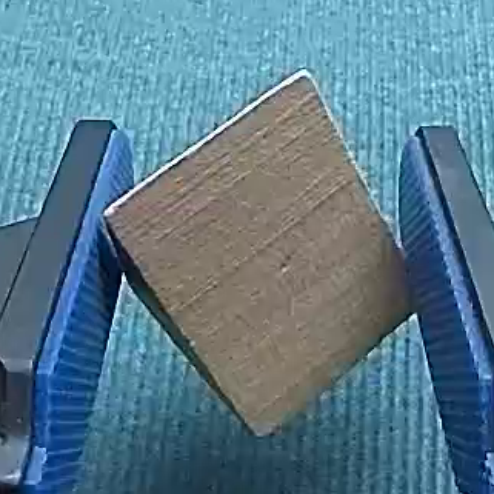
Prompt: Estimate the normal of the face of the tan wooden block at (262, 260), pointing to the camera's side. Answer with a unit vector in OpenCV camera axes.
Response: x=0.35, y=0.19, z=-0.92

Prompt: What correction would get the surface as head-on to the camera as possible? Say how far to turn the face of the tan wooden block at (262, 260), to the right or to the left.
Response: turn it to the left by 22°

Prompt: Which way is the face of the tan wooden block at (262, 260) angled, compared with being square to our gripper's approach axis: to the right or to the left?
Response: to the right

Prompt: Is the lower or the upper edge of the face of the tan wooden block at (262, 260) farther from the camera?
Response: the lower edge

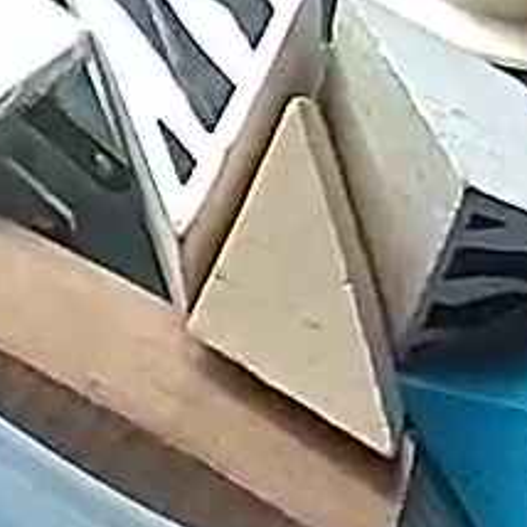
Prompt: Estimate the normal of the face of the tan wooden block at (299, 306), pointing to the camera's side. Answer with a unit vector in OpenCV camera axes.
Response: x=-0.22, y=0.13, z=-0.97

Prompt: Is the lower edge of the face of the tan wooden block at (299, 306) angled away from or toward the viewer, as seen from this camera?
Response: away from the viewer

